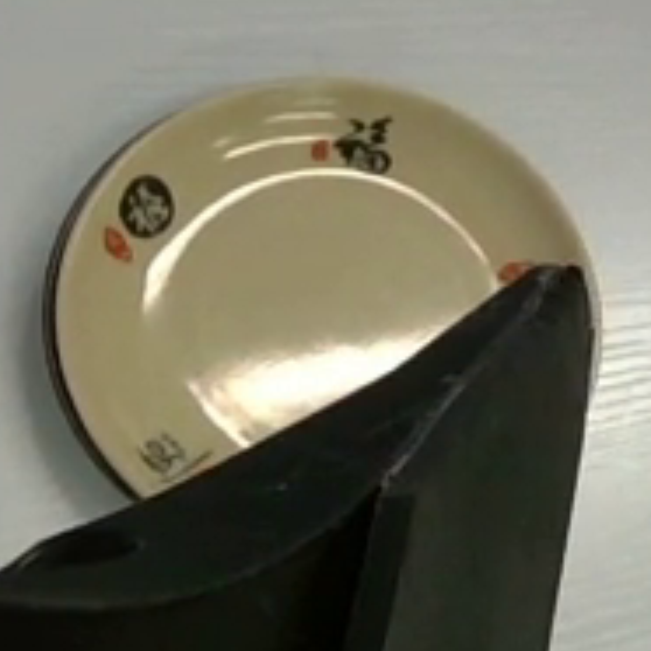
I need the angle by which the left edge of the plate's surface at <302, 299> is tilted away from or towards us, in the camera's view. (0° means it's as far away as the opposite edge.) towards by 13°
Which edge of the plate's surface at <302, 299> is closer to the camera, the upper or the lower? lower
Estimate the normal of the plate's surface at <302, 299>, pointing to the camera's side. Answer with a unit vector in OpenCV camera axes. x=0.22, y=-0.36, z=-0.91
